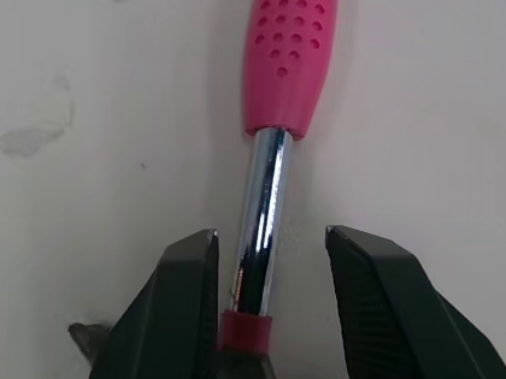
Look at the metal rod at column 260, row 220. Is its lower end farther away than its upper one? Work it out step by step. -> Ends: lower column 246, row 313; upper column 275, row 128
Axis, upper to lower (right, down, forward): [-0.15, 0.87, -0.46]
Result: No
